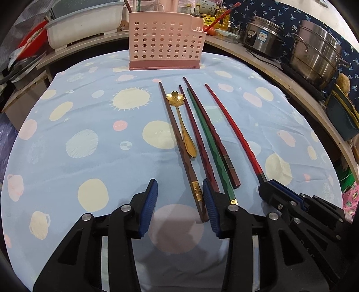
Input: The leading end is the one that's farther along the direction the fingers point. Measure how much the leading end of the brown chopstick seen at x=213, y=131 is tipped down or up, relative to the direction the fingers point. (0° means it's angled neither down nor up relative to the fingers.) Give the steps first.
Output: Ends: upper x=183, y=76; lower x=238, y=187
Axis, lower to upper (right, down, forward): (-0.21, -0.79, 0.58)
Fingers: (-0.01, -0.27, 0.96)
Result: 38° up
